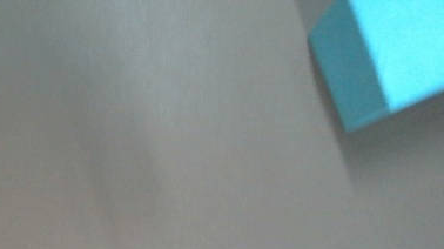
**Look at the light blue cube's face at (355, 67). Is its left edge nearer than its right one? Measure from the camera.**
no

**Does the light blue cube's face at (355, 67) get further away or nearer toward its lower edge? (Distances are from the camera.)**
further away

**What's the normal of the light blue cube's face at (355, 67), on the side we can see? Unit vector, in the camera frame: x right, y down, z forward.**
(-0.91, 0.39, -0.14)

